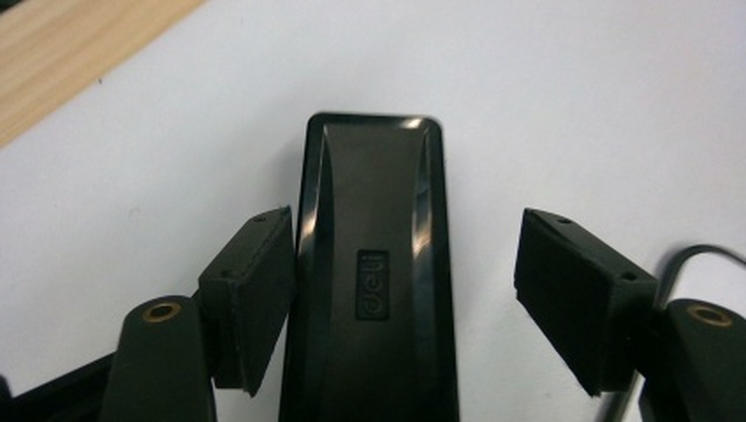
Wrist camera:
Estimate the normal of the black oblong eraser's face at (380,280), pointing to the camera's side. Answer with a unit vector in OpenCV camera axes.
(0.01, -0.33, -0.94)

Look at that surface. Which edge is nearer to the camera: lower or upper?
lower

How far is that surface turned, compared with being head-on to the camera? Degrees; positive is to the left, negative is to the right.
-2

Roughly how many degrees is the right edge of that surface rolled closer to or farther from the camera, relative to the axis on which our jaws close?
1 degree farther

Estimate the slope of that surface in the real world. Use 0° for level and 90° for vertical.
4 degrees

